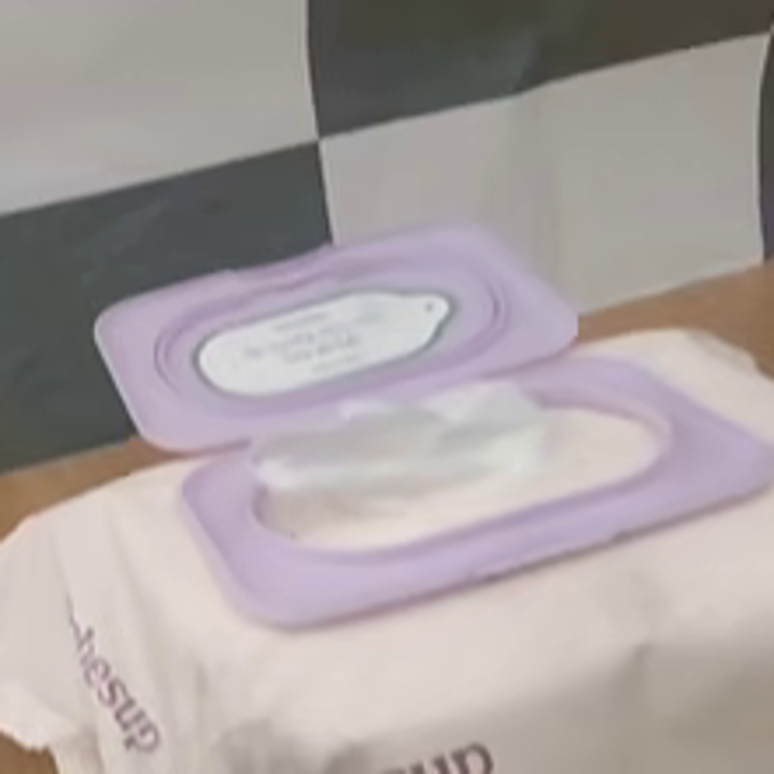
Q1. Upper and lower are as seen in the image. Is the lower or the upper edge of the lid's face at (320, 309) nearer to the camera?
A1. The lower edge

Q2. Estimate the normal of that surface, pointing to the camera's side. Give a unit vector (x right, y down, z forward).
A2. x=0.03, y=-0.65, z=-0.76

